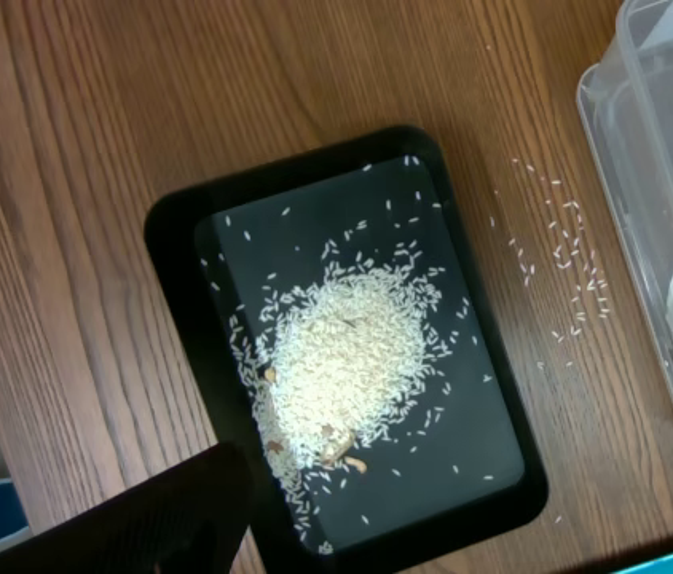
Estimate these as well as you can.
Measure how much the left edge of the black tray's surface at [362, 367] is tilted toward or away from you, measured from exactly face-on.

away from me by 9 degrees

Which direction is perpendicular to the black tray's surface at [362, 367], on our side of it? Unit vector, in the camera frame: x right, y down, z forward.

[-0.20, 0.02, -0.98]

